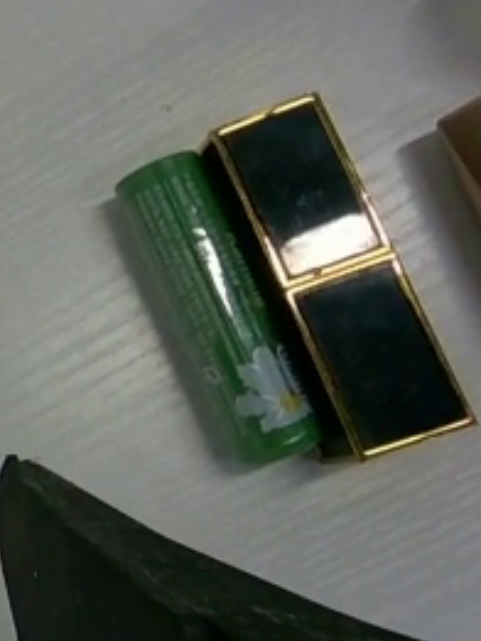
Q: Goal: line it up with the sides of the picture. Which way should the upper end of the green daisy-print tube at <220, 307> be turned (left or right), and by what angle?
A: Turn it 23° right.
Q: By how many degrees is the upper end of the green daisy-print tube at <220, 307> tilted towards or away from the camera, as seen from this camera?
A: 4° away.
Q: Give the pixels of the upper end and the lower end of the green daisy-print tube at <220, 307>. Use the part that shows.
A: <158, 161> and <284, 458>
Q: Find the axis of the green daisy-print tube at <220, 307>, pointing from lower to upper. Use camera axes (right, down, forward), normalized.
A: x=-0.36, y=-0.93, z=0.06
